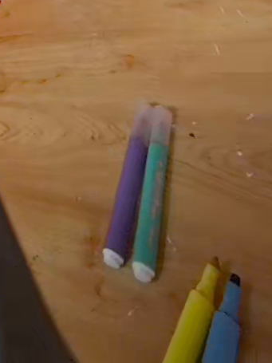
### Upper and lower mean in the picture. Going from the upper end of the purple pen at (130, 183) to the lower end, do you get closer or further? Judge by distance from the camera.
closer

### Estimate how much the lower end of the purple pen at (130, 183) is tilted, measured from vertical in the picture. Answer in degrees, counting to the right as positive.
-11

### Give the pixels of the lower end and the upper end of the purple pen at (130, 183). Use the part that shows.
(114, 268) and (146, 104)

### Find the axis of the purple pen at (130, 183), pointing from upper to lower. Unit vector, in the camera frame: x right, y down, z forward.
[-0.25, 0.83, -0.50]

